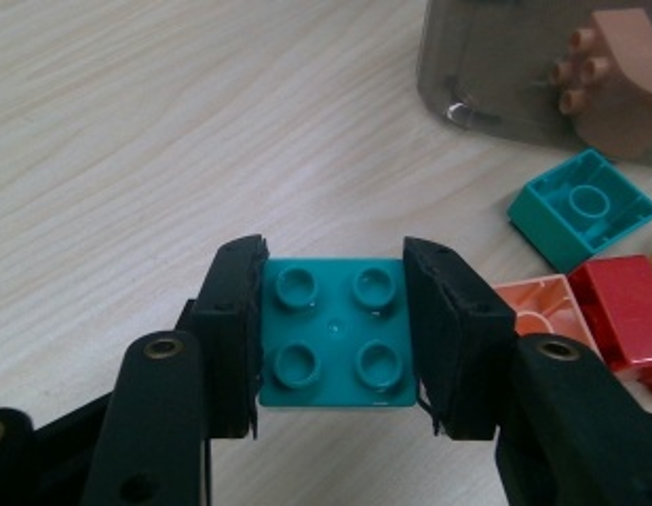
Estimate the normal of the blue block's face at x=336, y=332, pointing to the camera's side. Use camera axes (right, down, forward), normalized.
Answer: [0.11, -0.40, -0.91]
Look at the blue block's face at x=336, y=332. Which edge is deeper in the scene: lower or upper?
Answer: the upper edge
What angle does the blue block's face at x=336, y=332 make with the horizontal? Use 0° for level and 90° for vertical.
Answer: 6 deg
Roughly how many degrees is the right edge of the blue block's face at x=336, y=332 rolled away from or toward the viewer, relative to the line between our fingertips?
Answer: away from the viewer by 3 deg
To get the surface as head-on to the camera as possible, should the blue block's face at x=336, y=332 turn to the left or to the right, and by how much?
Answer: turn it to the left by 8 deg
